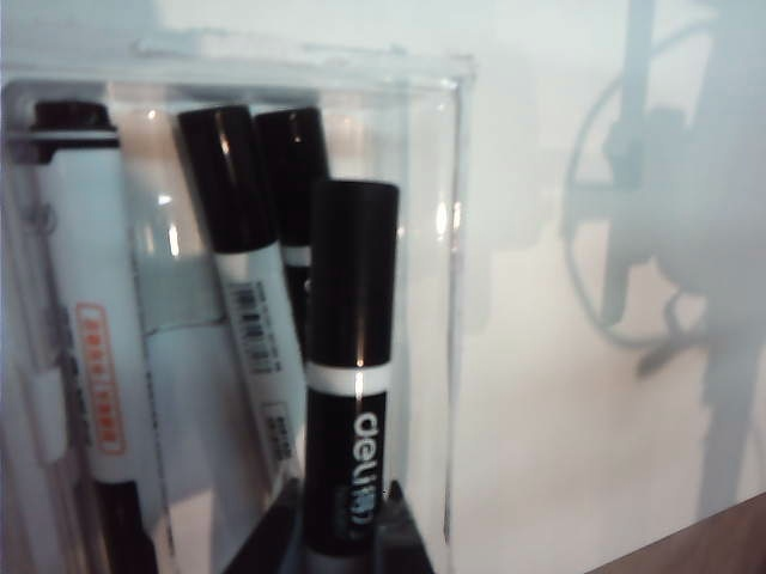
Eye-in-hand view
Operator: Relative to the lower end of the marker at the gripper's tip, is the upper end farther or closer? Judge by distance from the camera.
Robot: closer
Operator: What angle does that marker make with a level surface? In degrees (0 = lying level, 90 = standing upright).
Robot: 7 deg
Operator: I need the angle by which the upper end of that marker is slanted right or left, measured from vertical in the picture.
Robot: right by 3 deg
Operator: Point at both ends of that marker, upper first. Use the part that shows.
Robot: (x=358, y=180) and (x=336, y=570)
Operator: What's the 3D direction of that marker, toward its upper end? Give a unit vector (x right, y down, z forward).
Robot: x=0.06, y=-0.99, z=-0.08
